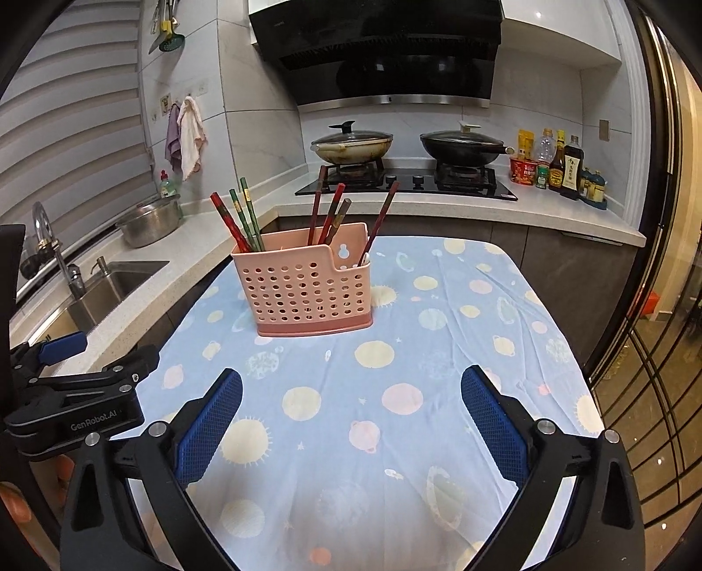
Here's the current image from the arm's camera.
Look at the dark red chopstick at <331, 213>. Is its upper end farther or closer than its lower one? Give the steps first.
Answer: Ends: upper <342, 182>; lower <320, 244>
Axis, lower to upper (right, down, forward): (0.34, -0.76, -0.56)
Result: closer
